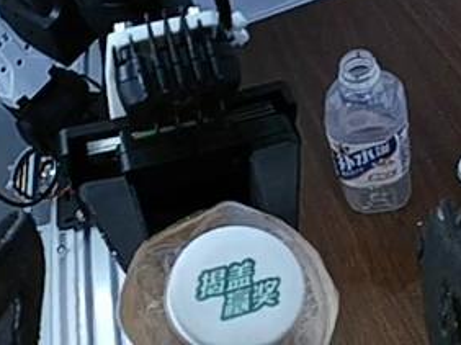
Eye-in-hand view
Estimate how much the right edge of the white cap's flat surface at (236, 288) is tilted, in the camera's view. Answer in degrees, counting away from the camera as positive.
6

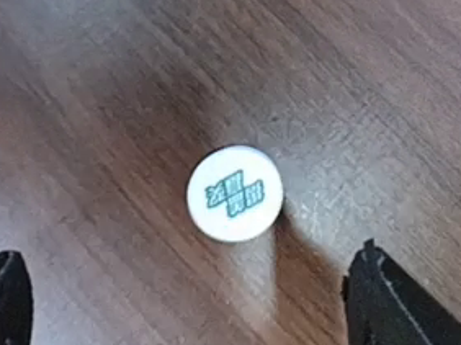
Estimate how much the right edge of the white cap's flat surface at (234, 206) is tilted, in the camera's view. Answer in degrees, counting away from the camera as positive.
3

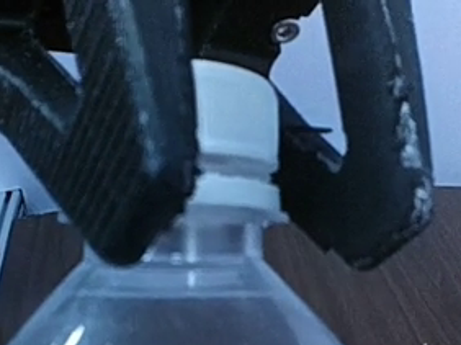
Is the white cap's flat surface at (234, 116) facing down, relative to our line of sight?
No

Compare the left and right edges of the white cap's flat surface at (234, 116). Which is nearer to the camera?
The left edge

